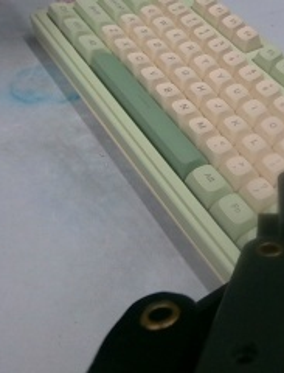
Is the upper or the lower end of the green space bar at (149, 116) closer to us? lower
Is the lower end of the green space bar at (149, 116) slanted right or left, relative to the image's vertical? right
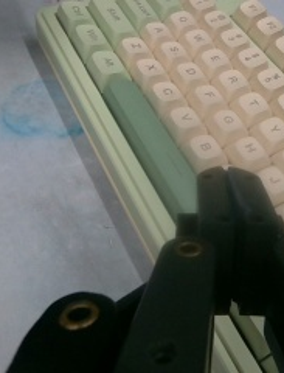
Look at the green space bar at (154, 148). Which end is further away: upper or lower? upper
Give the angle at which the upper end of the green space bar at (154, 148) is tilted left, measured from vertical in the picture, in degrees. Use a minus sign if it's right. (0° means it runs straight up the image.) 30
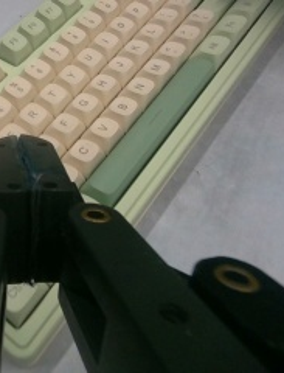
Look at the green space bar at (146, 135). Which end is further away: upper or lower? upper
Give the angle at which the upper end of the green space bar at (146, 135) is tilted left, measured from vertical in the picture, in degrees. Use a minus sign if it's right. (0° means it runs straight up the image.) -38
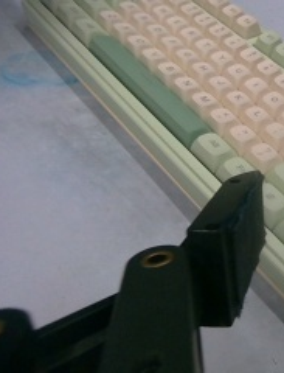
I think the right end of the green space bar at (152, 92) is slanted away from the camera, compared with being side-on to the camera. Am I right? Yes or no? no
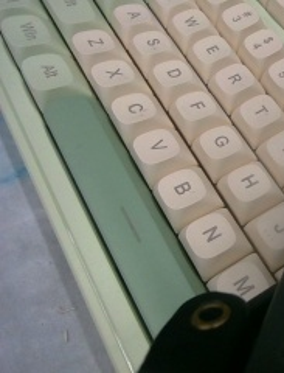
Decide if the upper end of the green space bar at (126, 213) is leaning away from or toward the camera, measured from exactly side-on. away
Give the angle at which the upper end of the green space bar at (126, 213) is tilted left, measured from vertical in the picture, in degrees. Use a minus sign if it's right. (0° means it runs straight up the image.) 27
